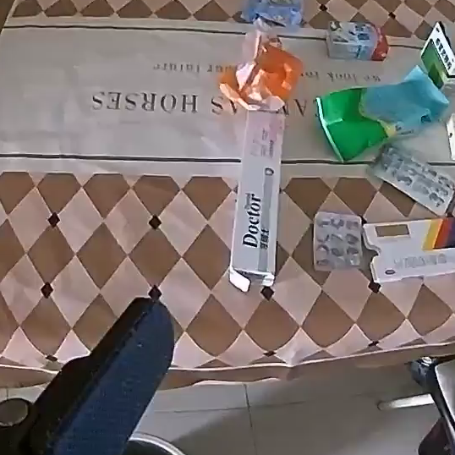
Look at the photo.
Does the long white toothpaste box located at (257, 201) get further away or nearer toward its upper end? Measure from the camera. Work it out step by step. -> Ends: upper (267, 111); lower (249, 291)
Axis, lower to upper (right, down, forward): (0.11, -0.89, 0.43)
Result: further away
